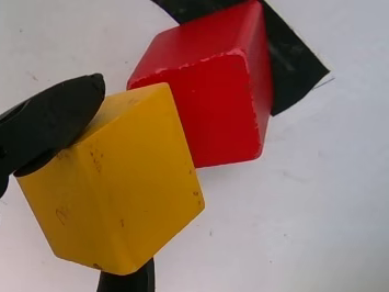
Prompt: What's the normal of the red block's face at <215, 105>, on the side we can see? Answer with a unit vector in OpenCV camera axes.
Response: [-0.17, 0.53, -0.83]

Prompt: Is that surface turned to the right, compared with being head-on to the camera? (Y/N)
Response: N

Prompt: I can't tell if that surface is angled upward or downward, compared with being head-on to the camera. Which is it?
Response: Downward

